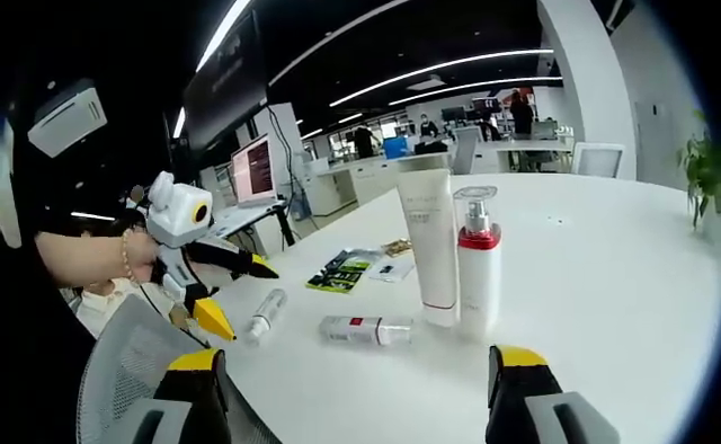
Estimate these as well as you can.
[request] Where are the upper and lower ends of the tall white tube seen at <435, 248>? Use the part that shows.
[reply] <422, 169> and <442, 327>
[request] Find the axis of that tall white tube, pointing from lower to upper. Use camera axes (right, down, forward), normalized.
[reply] (-0.23, -0.94, -0.24)
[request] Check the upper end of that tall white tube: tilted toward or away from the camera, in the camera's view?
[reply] Toward the camera
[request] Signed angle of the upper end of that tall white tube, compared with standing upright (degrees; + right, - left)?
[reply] 0
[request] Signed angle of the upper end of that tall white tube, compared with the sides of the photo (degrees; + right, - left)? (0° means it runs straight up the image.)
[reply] -7
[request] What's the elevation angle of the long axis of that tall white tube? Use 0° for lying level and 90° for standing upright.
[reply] 86°
